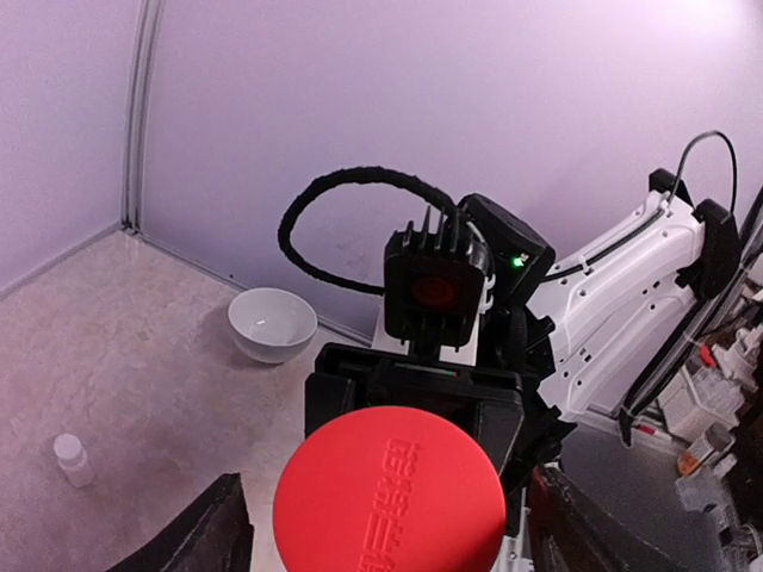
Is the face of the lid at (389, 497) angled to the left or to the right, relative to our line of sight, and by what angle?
1° left.

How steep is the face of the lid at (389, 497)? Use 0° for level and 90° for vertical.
31°.

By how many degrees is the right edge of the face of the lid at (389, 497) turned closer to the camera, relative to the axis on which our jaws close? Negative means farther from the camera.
1

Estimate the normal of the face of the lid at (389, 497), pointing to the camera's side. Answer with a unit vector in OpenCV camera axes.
x=-0.03, y=-0.53, z=-0.85

